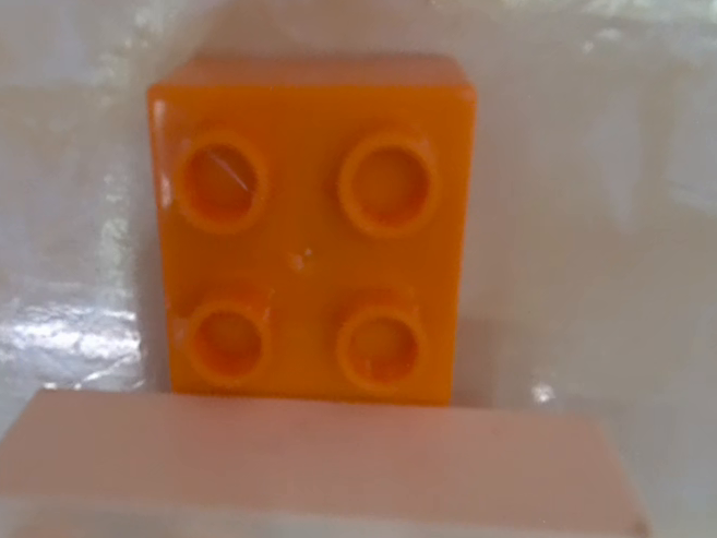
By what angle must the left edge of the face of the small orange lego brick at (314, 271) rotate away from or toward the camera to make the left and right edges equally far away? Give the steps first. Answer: Normal (right, down, forward): (0.00, 0.38, -0.93)
Result: turn it toward the camera by 3°
